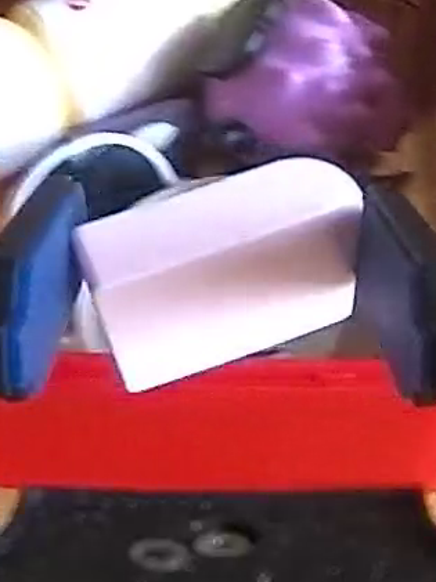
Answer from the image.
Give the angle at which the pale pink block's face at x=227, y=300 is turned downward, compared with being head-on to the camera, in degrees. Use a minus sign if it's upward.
37
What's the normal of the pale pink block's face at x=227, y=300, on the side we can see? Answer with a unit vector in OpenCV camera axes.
(0.18, 0.58, -0.79)
